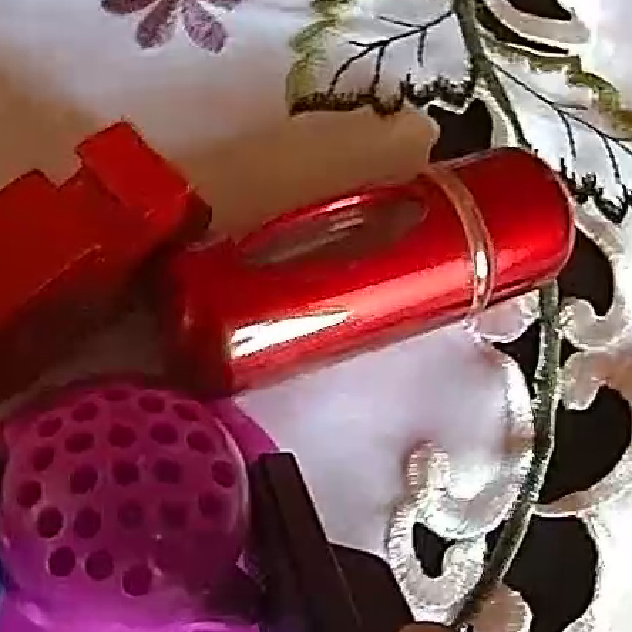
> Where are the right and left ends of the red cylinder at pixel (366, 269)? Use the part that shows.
(568, 195) and (161, 340)
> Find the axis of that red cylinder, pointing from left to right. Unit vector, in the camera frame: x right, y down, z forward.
[0.90, -0.32, 0.29]
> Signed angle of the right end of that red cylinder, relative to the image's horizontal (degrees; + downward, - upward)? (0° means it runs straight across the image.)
-20
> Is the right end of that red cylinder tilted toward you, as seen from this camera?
no
